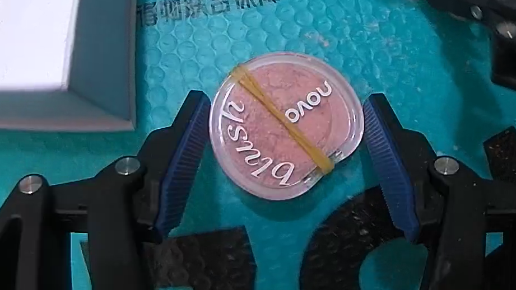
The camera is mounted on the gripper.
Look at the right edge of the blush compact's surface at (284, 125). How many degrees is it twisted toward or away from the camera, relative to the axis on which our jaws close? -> 10 degrees away from the camera.
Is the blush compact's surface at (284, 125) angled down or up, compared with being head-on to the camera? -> Up.
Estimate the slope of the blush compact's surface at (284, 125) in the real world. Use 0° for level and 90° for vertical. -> 5 degrees.
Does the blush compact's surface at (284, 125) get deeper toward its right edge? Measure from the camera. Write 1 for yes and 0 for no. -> 1
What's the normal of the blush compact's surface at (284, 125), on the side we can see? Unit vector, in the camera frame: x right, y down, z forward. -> x=0.11, y=-0.10, z=-0.99
